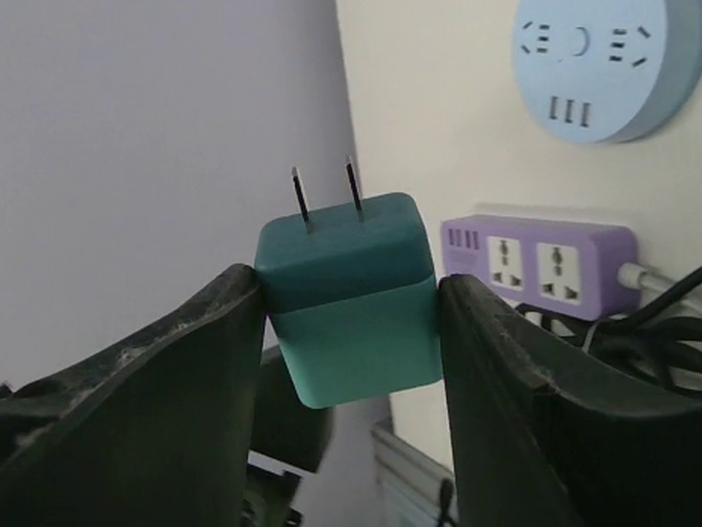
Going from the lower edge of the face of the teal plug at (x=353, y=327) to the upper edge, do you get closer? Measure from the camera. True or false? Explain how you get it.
Normal (right, down, forward): x=0.00, y=0.52, z=-0.85
Result: true
